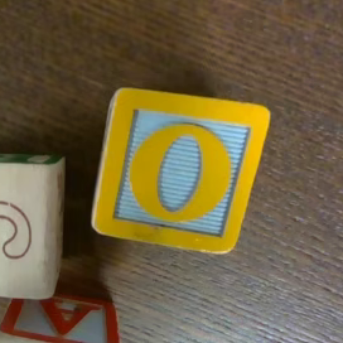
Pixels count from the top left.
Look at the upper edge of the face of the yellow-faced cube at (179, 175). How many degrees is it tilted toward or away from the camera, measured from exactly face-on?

Toward the camera by 6 deg.

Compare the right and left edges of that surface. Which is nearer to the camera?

The left edge.

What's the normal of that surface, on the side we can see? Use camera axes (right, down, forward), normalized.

x=0.22, y=0.09, z=-0.97

